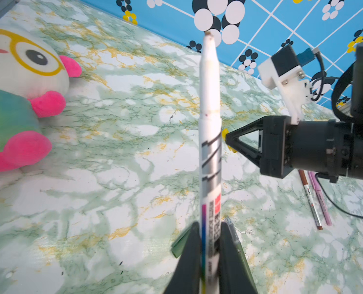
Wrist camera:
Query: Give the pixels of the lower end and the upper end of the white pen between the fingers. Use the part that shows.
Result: 212,293 and 210,31
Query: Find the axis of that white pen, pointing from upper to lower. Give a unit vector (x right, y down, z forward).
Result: [0.04, 0.98, 0.20]
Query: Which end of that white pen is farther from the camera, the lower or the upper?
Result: the lower end
